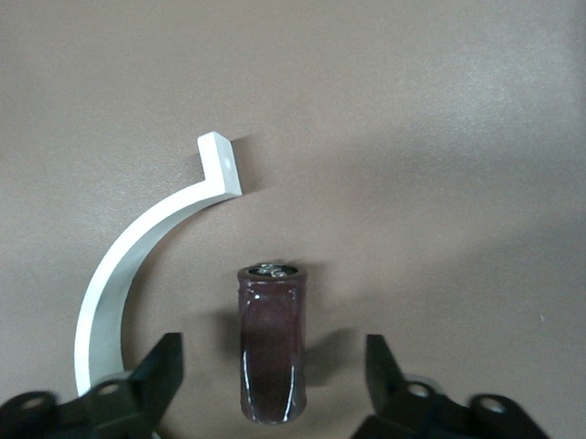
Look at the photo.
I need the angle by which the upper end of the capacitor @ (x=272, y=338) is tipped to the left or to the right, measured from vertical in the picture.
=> 0°.
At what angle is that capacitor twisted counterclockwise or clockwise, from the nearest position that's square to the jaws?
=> Clockwise by 1°.
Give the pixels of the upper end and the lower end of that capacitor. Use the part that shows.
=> (x=271, y=263) and (x=272, y=423)
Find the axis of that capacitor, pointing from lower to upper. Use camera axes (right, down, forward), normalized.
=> x=0.00, y=-1.00, z=-0.05
